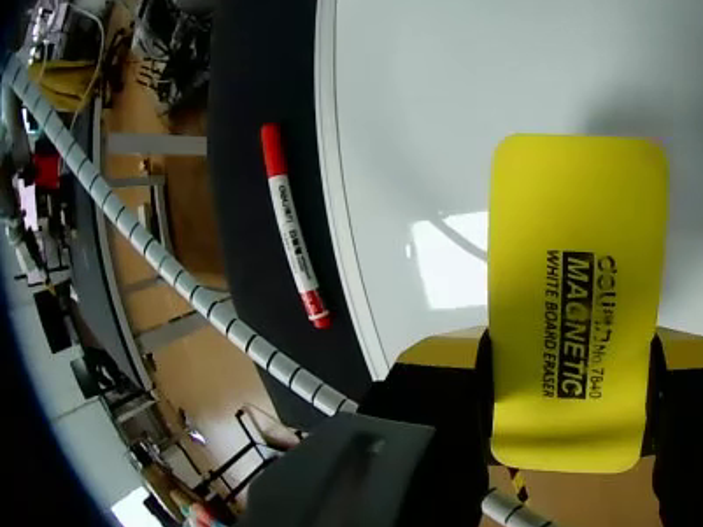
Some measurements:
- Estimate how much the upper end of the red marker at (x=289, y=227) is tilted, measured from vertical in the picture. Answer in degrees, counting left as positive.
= 15
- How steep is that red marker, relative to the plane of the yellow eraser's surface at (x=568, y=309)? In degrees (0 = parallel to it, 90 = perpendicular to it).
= 3 deg
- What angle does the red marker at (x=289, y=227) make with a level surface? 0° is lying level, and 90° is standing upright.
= 2 deg
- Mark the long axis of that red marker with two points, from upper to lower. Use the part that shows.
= (x=269, y=123) and (x=322, y=327)
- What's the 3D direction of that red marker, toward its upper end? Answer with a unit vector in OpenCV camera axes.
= x=-0.31, y=-0.95, z=-0.05
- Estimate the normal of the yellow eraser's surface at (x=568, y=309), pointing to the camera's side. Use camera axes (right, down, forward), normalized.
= x=-0.57, y=0.17, z=-0.81
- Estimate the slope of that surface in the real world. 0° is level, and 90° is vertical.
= 6 deg
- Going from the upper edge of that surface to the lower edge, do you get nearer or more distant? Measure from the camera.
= more distant
